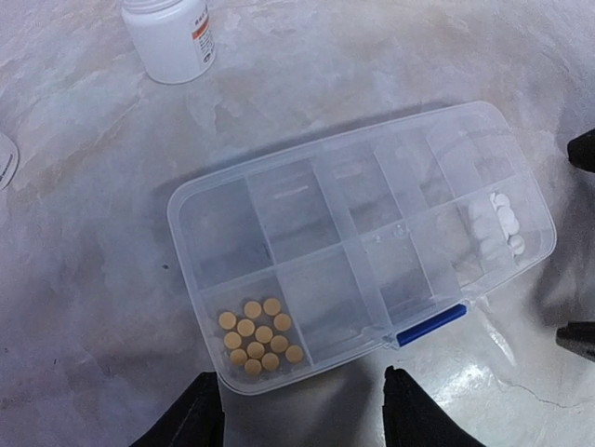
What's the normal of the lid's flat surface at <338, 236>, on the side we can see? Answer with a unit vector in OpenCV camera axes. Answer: (0.05, -0.26, -0.97)
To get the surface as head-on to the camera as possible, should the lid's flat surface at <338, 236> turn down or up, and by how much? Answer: Turn it 13° down
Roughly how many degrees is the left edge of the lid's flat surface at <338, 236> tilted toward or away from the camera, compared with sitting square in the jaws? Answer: 4° toward the camera
